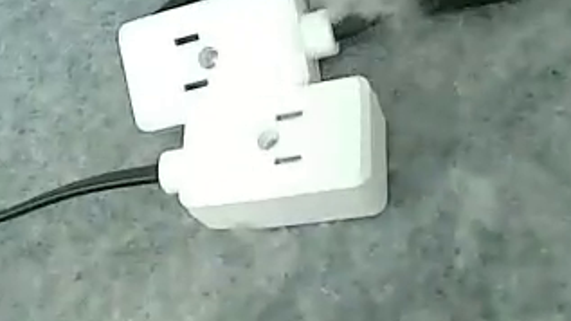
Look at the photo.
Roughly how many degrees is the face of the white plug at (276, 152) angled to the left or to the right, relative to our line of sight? 27° to the left.
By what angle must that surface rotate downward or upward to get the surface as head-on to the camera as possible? Turn it 30° downward.
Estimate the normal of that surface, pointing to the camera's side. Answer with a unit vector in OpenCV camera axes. [-0.39, -0.45, -0.80]
